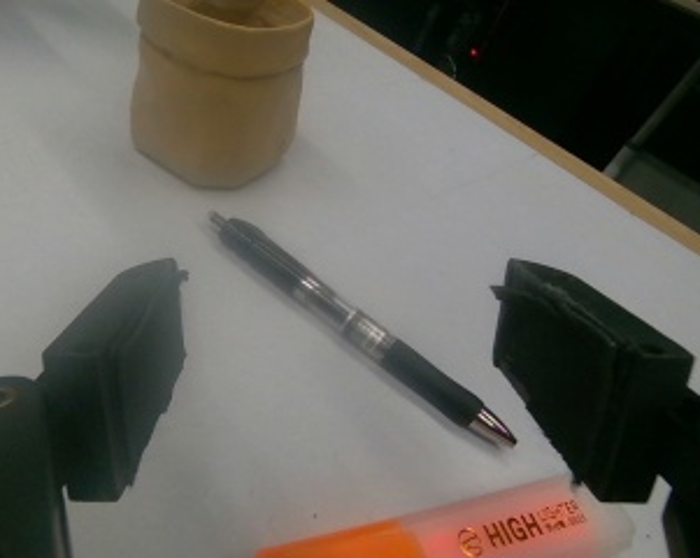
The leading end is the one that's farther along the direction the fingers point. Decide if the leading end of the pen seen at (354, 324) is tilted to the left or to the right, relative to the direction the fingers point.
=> left
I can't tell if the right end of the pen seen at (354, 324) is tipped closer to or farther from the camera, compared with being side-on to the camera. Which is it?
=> closer
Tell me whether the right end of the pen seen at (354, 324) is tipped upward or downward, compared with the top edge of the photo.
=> down
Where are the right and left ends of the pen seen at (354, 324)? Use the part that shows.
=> (512, 446) and (211, 213)
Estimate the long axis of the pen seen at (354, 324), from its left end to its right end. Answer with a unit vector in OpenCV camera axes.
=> x=0.78, y=0.58, z=-0.25
